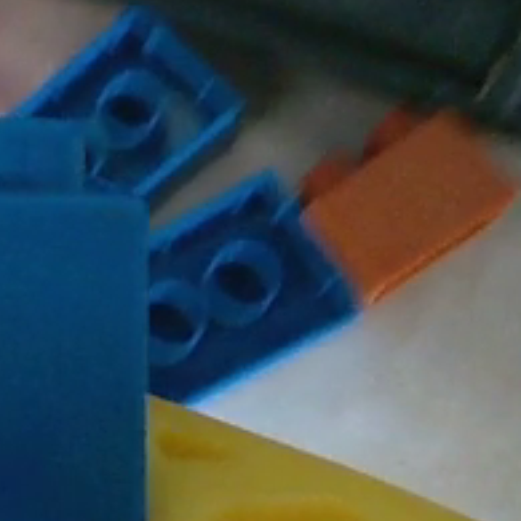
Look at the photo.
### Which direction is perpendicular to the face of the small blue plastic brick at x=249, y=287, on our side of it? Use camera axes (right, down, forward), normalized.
x=-0.03, y=-0.17, z=-0.98

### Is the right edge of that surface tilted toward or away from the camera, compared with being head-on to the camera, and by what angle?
Toward by 3 degrees.

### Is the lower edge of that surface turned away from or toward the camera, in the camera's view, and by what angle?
Toward by 8 degrees.

